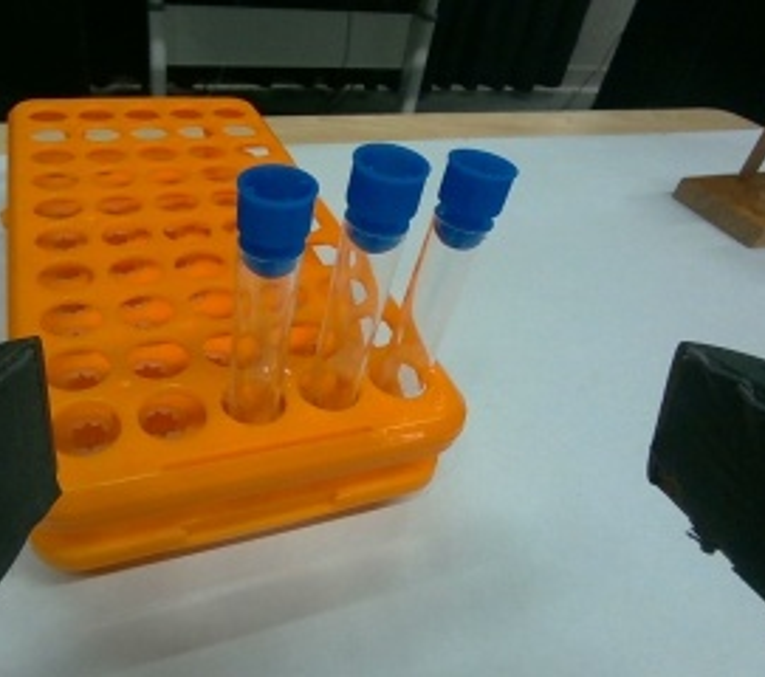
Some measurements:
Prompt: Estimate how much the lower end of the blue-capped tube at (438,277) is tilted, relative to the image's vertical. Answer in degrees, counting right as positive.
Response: -22

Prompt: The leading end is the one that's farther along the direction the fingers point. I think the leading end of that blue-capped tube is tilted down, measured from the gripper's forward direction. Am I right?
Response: yes

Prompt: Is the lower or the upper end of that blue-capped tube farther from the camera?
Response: lower

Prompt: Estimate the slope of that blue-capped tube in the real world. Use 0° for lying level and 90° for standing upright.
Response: 83 degrees

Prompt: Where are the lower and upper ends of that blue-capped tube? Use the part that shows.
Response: (392,394) and (487,153)

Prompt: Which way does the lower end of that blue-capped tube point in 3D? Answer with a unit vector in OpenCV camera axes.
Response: x=-0.23, y=0.67, z=0.71

